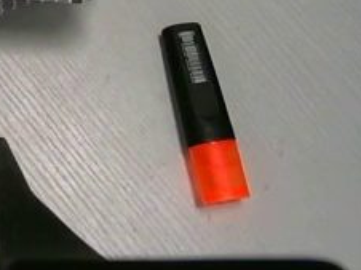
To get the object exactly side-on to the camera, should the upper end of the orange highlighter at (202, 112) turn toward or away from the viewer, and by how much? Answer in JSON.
{"turn": "toward", "degrees": 13}

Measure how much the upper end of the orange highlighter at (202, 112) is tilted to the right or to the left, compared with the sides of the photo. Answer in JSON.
{"direction": "left", "degrees": 15}

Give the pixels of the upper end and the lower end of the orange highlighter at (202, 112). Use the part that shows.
(179, 24) and (225, 202)

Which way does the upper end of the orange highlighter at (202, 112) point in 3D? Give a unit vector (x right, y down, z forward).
x=-0.22, y=-0.96, z=0.20

